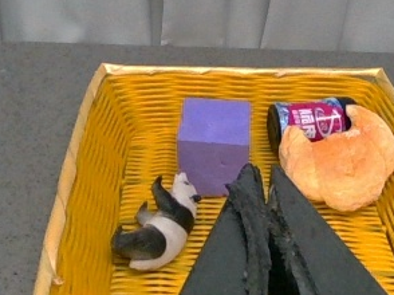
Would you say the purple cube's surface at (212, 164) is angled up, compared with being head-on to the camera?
no
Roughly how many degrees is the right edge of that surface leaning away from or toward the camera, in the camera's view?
4° toward the camera
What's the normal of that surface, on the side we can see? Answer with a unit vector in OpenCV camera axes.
[-0.07, 0.67, -0.74]
